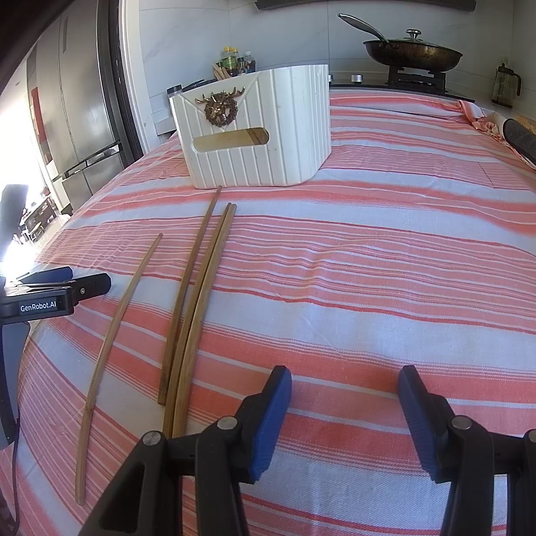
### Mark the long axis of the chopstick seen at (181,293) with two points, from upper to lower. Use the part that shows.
(219,187) and (161,404)

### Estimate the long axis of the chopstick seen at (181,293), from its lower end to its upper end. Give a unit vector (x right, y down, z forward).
[0.02, -0.68, 0.73]

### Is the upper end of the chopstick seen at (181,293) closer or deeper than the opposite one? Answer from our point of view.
deeper

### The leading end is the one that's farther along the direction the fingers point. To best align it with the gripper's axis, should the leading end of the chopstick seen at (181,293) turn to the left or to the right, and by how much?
turn it right by 12 degrees

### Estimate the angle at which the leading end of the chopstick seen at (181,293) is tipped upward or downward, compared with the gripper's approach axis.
up by 36 degrees

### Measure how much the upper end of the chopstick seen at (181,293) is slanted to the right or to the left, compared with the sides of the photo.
right by 15 degrees

